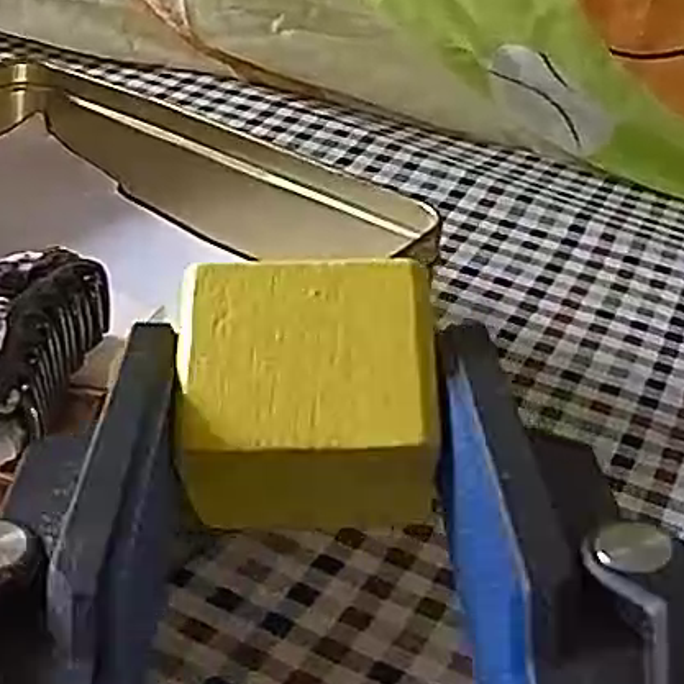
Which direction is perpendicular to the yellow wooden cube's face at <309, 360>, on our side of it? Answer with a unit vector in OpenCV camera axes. [-0.01, -0.46, -0.89]
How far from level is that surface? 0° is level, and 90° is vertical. 31 degrees.
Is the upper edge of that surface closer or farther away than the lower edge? Farther away.
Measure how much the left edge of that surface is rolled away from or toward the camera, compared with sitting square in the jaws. 3 degrees away.
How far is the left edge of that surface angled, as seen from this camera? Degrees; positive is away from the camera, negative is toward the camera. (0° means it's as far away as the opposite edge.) 2
